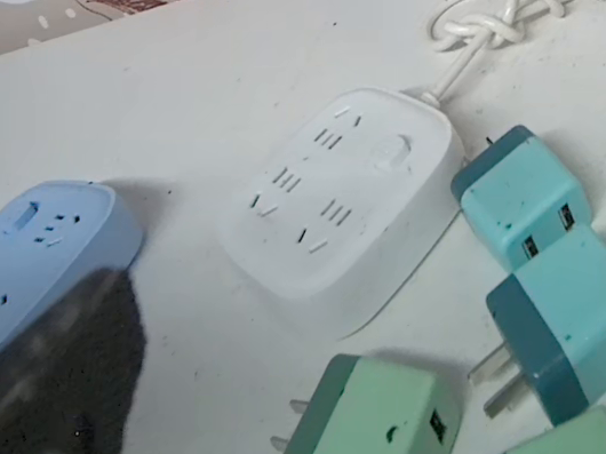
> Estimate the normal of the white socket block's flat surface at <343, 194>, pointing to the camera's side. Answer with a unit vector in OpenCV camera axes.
x=-0.48, y=-0.65, z=-0.60
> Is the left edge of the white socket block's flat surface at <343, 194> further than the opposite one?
yes
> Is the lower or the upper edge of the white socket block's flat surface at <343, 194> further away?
upper
